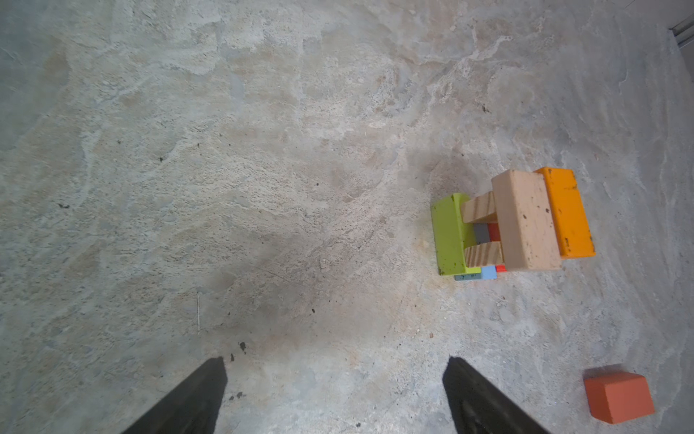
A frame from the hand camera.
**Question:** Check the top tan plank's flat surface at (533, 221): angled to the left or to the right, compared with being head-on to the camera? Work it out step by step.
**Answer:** Normal (right, down, forward): [0.31, -0.28, -0.91]
Result: Right

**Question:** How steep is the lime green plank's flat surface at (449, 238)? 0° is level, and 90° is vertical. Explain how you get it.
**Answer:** Normal (right, down, forward): [-0.94, -0.05, -0.35]
Up: [0.32, -0.28, -0.91]
Result: 88 degrees

